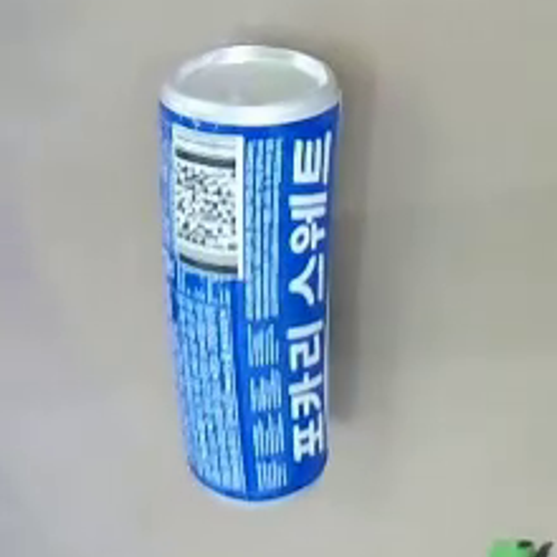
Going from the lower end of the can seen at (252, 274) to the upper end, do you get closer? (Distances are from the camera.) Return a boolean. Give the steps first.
Ends: upper (263, 46); lower (263, 502)
Axis, lower to upper (right, down, forward): (0.01, -0.86, -0.51)
Result: true
